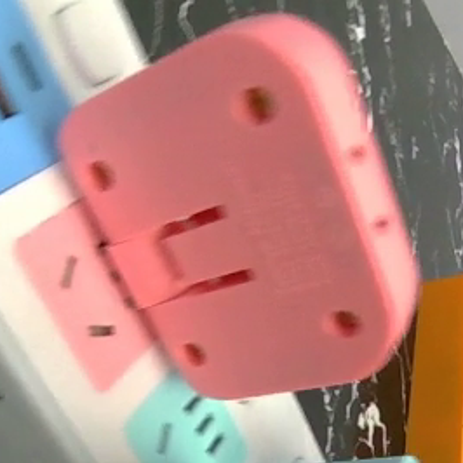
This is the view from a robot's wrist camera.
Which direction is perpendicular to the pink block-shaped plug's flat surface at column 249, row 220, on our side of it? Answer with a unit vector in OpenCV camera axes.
x=-0.42, y=0.38, z=-0.83
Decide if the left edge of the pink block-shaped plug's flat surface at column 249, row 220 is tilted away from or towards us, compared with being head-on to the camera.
Away.
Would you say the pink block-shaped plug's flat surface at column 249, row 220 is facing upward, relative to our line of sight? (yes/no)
No.
